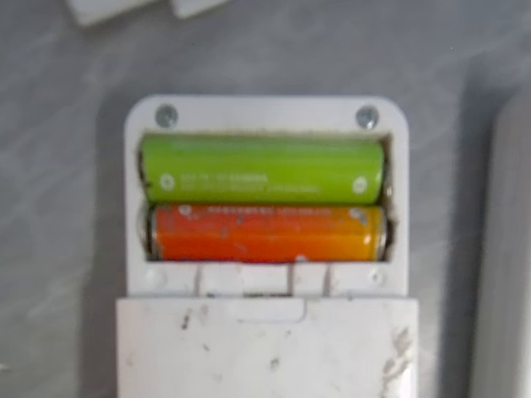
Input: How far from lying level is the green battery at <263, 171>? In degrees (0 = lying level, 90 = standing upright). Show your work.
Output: Ends: right <384, 171>; left <141, 171>
Axis, left to right (right, down, forward): [1.00, -0.01, 0.09]
Up: [0.19, -0.27, -0.94]
Result: 6 deg
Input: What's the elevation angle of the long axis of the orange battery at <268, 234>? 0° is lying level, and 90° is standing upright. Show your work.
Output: Ends: right <386, 235>; left <149, 234>
Axis, left to right (right, down, forward): [1.00, 0.01, 0.05]
Up: [0.19, -0.27, -0.94]
Result: 8 deg
